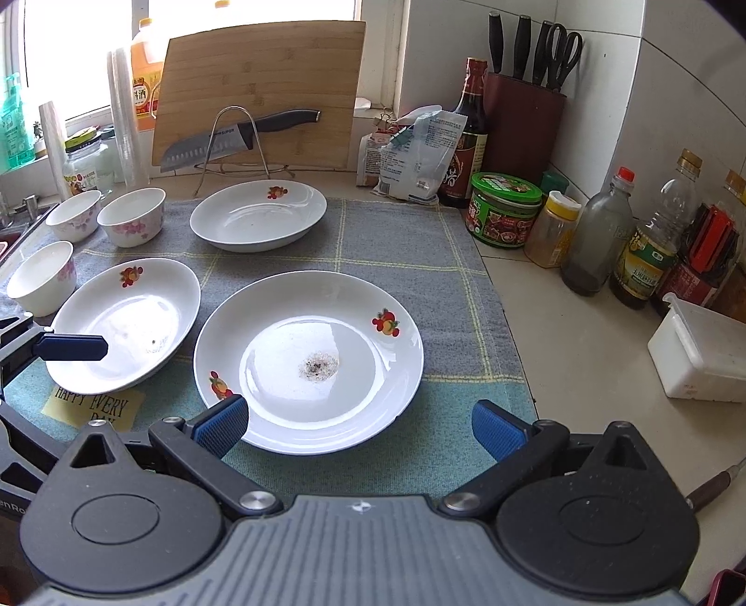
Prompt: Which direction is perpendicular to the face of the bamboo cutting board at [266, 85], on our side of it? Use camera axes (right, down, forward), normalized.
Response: x=-0.05, y=0.34, z=-0.94

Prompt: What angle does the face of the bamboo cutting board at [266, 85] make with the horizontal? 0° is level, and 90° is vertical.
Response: 68°

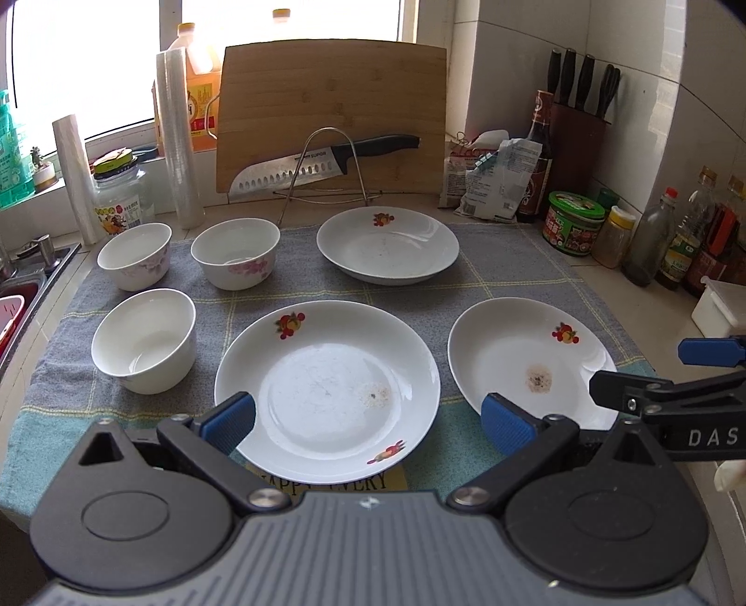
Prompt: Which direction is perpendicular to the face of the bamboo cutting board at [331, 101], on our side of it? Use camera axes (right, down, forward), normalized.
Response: x=0.10, y=0.32, z=-0.94

